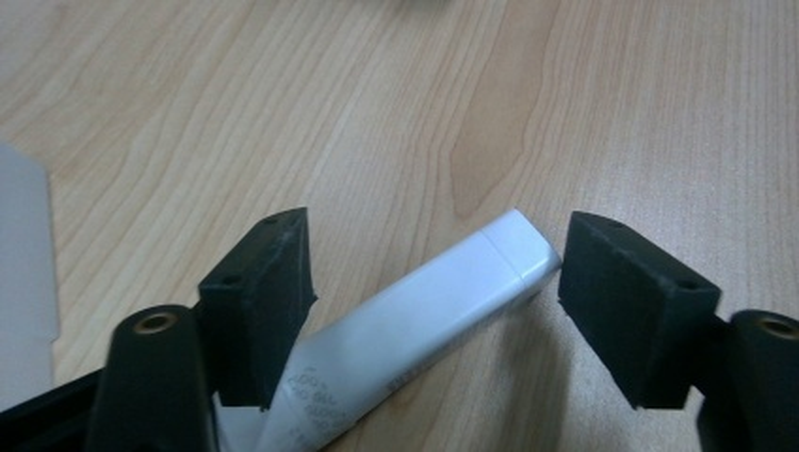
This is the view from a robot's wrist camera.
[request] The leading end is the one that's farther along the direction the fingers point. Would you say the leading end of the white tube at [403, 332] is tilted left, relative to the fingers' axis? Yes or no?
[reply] no
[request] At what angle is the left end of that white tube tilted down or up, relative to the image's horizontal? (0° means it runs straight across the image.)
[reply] 36° down
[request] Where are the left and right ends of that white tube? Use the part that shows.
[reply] [253, 441] and [538, 233]
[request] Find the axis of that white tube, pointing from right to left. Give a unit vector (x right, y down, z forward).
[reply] [-0.81, 0.54, -0.21]
